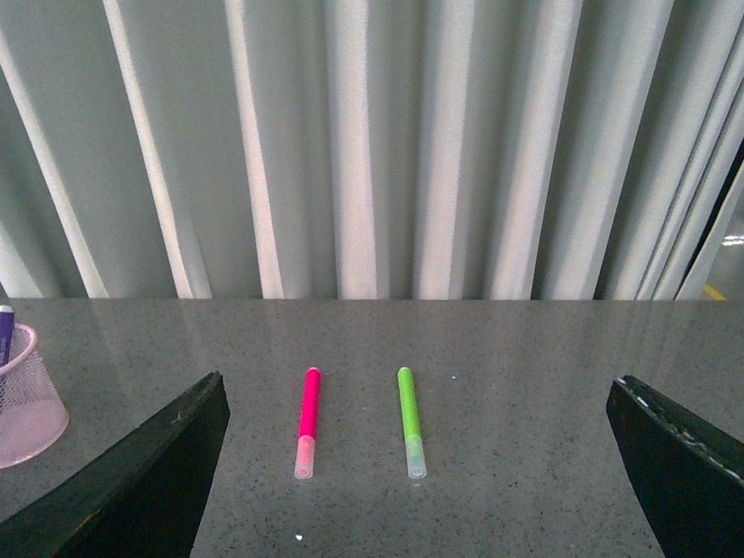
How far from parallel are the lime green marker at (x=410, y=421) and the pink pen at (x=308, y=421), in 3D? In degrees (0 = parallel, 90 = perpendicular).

1 degree.

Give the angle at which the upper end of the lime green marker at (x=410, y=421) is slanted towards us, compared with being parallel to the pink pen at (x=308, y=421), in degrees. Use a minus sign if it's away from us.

-1

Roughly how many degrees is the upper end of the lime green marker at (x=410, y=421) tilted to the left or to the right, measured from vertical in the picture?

7 degrees left.

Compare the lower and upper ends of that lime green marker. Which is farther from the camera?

Upper.

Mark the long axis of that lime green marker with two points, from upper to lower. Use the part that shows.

(x=404, y=367) and (x=417, y=478)

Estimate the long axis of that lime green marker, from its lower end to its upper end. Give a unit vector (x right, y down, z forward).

(-0.02, -0.48, 0.88)

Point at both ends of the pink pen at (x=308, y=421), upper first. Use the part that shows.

(x=315, y=367) and (x=302, y=478)

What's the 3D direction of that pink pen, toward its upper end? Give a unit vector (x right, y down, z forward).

(-0.03, -0.49, 0.87)

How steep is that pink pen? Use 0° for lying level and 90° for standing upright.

1 degree.

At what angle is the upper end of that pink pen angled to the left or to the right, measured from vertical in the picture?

7 degrees right.

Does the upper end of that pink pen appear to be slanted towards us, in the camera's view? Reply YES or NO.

NO

